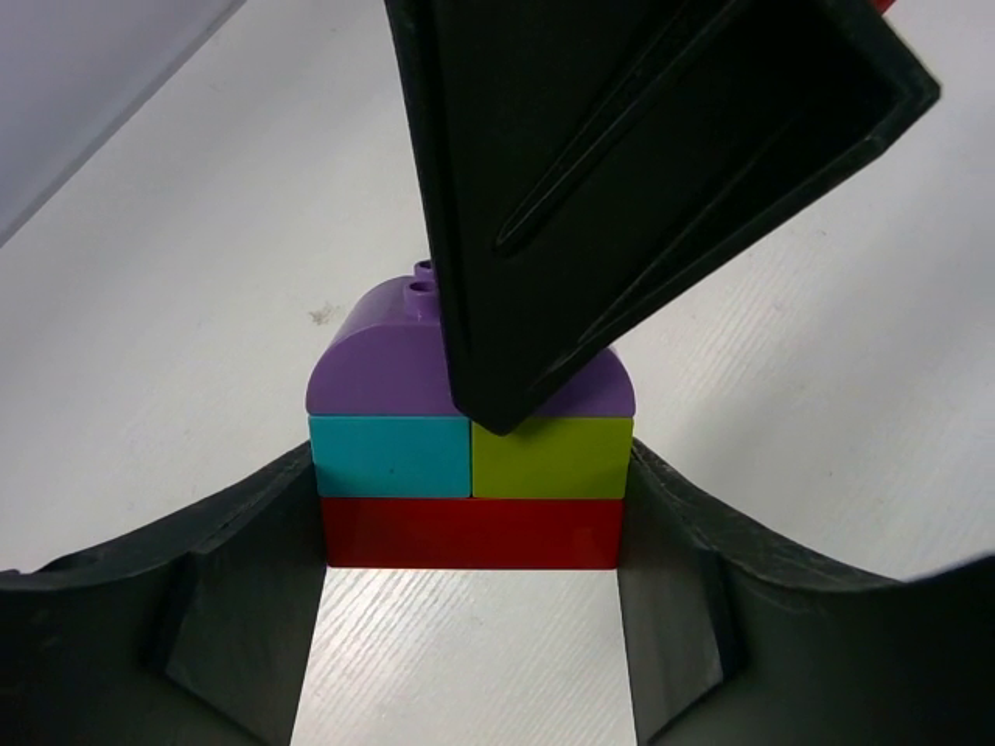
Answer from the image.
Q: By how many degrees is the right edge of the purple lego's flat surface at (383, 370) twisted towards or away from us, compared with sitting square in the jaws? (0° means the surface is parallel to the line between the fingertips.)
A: 2 degrees towards us.
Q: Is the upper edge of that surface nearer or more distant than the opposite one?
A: Nearer.
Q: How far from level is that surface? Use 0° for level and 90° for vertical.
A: 34 degrees.
